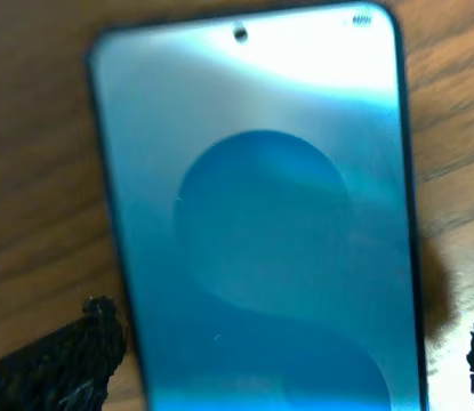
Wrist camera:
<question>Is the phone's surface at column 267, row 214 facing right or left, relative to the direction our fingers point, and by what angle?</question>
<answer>2 deg right</answer>
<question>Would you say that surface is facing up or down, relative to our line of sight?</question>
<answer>down</answer>
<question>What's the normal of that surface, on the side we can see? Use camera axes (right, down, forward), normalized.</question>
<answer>(-0.13, 0.12, -0.98)</answer>
